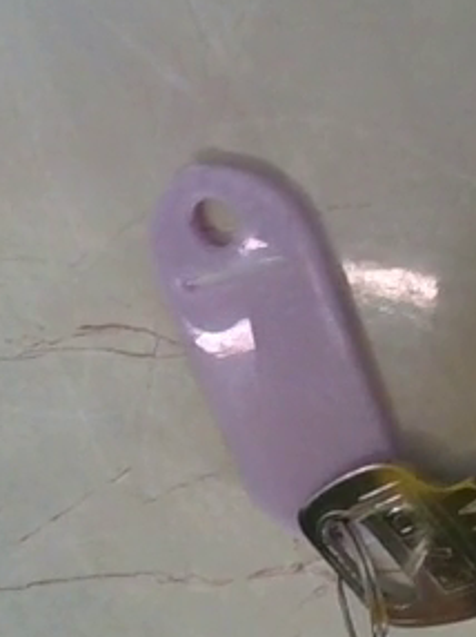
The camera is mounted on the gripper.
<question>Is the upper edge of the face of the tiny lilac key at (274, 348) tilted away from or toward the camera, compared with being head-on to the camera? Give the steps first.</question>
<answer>Normal (right, down, forward): (-0.53, 0.37, -0.76)
Result: Toward.</answer>
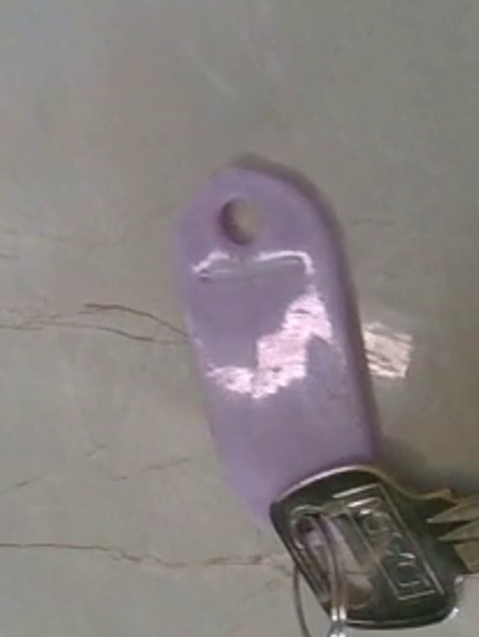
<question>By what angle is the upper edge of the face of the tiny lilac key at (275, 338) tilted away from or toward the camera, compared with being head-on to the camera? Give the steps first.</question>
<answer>Normal (right, down, forward): (-0.50, 0.25, -0.83)
Result: 18° toward.</answer>
